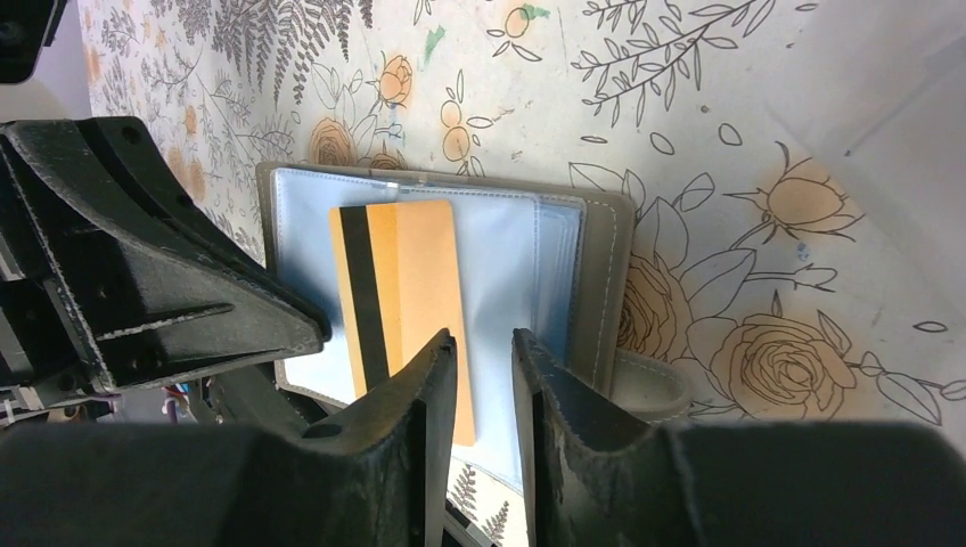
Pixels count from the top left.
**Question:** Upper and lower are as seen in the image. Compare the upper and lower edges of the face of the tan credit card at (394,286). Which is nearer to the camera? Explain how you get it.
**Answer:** Normal (right, down, forward): (-0.49, 0.20, -0.85)
Result: The upper edge.

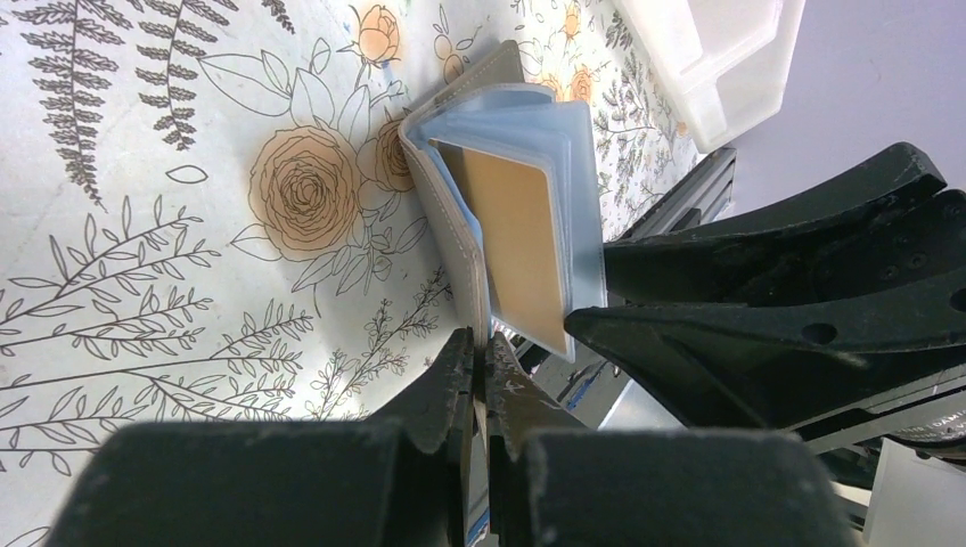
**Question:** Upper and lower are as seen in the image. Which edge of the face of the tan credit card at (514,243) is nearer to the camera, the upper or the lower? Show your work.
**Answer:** Normal (right, down, forward): (-0.63, 0.55, -0.55)
Result: The upper edge.

